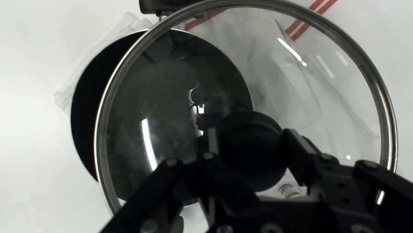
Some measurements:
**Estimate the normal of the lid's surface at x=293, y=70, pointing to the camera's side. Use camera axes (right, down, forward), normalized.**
x=0.05, y=0.15, z=-0.99

